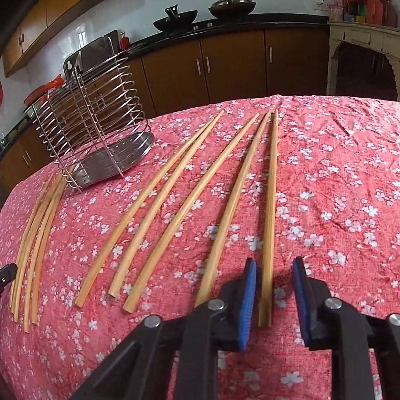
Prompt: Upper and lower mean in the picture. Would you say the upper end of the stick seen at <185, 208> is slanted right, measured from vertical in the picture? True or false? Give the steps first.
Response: Ends: upper <258, 114>; lower <126, 311>
Result: True.

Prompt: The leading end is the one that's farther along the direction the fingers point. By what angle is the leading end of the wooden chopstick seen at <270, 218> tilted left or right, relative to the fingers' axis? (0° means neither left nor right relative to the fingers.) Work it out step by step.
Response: Ends: upper <275, 109>; lower <265, 326>
Axis, lower to upper (right, down, forward): x=0.25, y=-0.74, z=0.62
Fingers: x=0.33, y=-0.20, z=0.92
Result: 2 degrees right.

